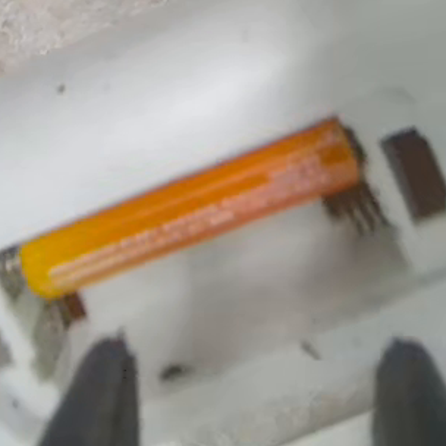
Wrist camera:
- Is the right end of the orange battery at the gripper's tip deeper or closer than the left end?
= Closer.
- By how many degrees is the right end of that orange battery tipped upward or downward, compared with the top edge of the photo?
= 22° up.
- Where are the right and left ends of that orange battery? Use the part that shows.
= (354, 146) and (22, 279)
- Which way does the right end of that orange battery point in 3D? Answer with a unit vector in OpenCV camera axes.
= x=0.91, y=-0.31, z=-0.29
